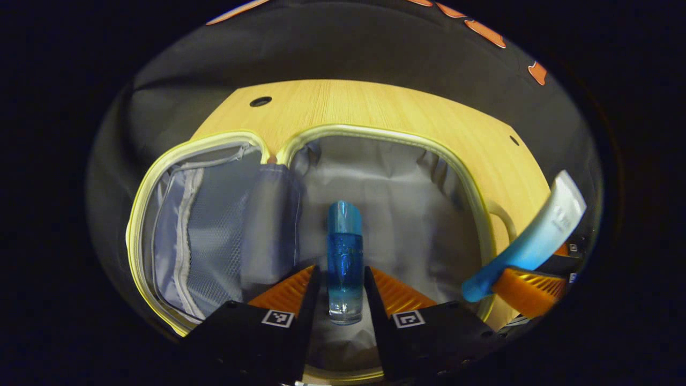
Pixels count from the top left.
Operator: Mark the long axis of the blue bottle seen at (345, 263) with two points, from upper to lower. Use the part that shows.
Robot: (346, 201) and (343, 324)
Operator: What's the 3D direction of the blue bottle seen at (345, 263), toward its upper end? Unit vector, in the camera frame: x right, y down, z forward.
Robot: (0.02, -0.89, 0.45)
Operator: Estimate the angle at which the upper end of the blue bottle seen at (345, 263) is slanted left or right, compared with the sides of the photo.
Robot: right by 1°
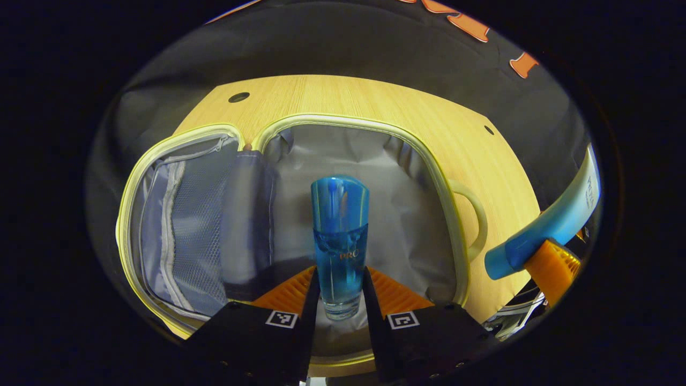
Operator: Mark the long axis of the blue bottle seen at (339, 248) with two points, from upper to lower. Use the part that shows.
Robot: (338, 175) and (341, 319)
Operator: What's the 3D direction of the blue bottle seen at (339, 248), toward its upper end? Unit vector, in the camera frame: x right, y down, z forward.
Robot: (0.00, -0.98, -0.20)
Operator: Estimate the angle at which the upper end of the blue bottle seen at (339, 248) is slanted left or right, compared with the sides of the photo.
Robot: left by 1°
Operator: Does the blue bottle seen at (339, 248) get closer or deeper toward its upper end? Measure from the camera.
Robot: closer
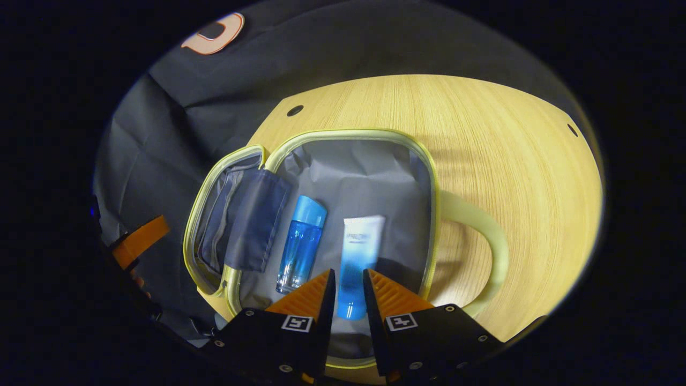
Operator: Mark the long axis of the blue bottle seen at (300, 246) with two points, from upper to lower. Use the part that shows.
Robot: (315, 198) and (288, 294)
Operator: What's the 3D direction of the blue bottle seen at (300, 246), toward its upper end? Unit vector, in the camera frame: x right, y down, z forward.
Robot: (0.24, -0.93, 0.27)
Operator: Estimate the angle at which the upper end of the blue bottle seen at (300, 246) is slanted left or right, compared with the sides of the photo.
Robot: right by 16°
